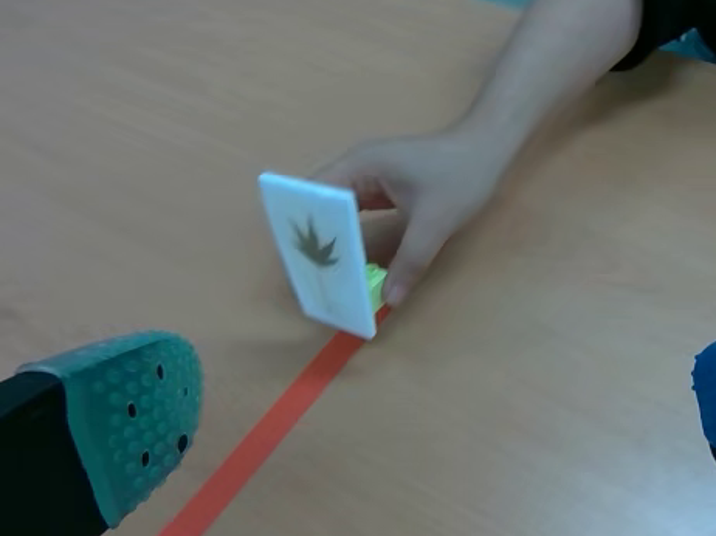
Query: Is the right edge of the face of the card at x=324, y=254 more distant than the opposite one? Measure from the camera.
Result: No
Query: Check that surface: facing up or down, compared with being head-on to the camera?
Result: Down
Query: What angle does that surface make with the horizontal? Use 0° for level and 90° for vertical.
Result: 77 degrees
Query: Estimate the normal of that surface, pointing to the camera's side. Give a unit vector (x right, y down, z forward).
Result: (-0.55, 0.55, -0.63)
